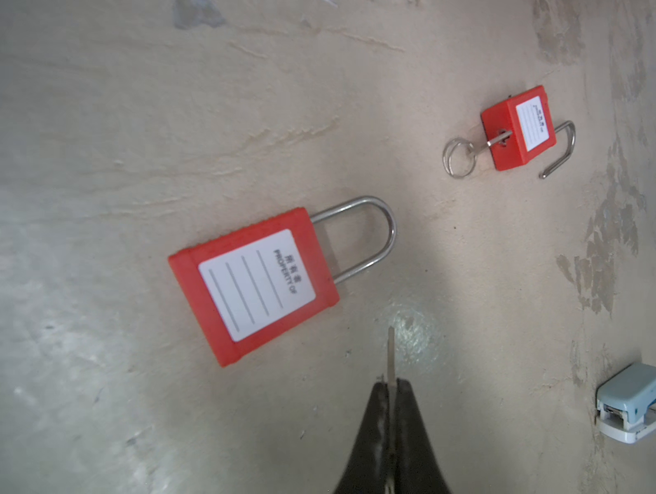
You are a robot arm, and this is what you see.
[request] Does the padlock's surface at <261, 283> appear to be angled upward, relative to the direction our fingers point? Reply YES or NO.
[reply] YES
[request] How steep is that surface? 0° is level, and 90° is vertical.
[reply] 1°
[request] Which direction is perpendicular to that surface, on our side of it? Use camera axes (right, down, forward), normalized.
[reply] [0.33, 0.01, -0.95]
